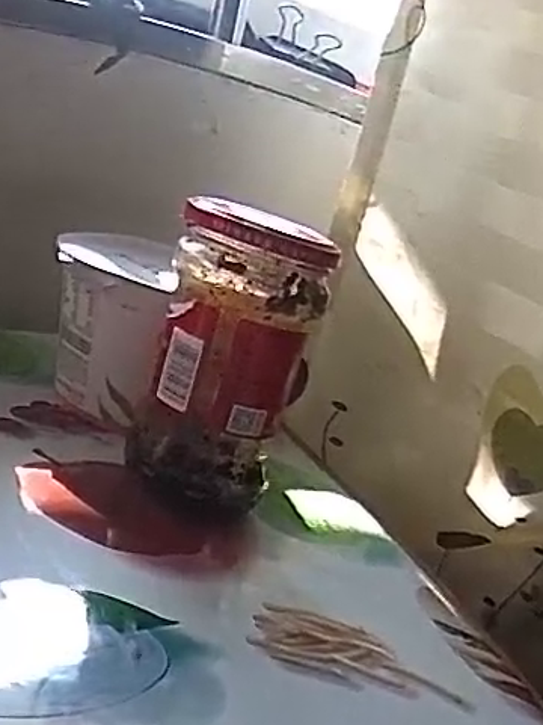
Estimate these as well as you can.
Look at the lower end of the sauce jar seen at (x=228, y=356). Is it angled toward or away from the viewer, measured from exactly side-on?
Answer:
Away
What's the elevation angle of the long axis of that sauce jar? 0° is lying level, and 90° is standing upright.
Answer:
88 degrees
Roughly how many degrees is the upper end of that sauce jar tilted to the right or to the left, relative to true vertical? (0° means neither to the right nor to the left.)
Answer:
Left by 1 degree
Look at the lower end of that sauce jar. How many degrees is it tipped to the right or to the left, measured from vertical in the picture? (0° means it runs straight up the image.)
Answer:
Left by 16 degrees
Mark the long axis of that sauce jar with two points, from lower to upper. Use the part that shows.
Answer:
(x=185, y=502) and (x=267, y=212)
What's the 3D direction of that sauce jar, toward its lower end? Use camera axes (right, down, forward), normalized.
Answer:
[-0.32, 0.92, 0.23]
